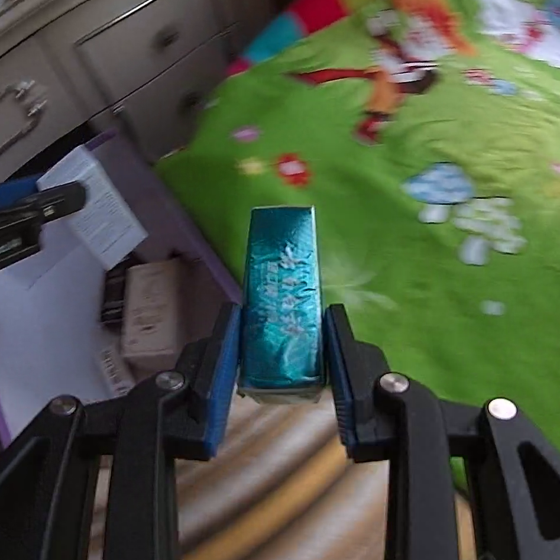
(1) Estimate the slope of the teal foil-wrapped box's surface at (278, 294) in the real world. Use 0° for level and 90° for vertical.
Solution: 8 deg.
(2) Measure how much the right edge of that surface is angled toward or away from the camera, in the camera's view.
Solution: 2 deg toward.
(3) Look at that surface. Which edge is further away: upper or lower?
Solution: Upper.
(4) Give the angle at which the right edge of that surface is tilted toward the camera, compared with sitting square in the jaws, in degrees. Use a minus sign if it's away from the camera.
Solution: 1
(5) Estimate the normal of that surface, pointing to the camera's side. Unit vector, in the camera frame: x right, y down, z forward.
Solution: [-0.03, -0.46, -0.89]
